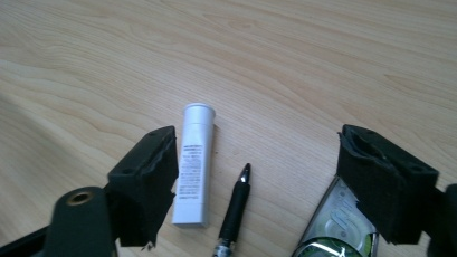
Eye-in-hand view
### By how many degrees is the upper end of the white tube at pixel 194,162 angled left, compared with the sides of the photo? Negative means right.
-5

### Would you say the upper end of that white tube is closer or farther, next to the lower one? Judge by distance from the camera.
Farther.

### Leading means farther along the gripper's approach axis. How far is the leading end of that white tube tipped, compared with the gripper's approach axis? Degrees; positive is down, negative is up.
-40

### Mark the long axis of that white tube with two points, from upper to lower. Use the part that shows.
199,103 and 189,226

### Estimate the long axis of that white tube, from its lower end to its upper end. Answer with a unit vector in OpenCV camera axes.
[0.01, -0.86, 0.51]

